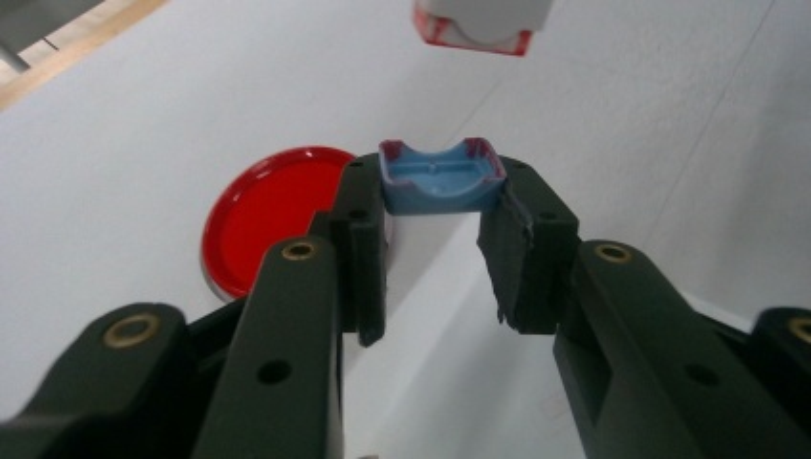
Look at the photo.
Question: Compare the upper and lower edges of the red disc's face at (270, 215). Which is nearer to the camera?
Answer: the lower edge

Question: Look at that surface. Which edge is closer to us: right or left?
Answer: the right edge

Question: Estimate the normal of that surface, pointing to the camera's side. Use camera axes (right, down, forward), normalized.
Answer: x=-0.17, y=-0.54, z=-0.83

